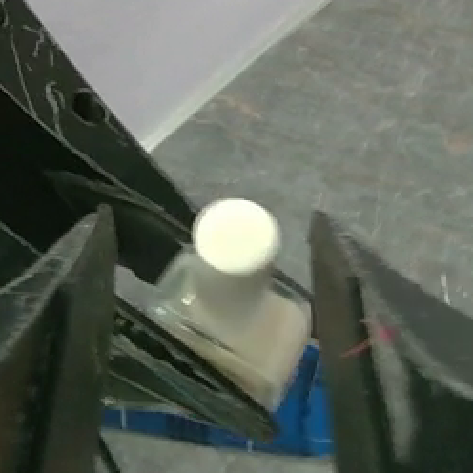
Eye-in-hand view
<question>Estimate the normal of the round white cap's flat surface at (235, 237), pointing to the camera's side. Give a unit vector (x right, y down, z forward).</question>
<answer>[-0.03, -0.34, -0.94]</answer>
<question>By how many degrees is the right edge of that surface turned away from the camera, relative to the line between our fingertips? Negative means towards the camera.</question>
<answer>-3</answer>
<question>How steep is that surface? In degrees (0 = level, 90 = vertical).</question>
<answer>21°.</answer>
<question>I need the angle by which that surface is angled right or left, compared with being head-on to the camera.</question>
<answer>2° left.</answer>
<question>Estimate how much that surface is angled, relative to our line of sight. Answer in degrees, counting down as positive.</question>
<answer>-20</answer>
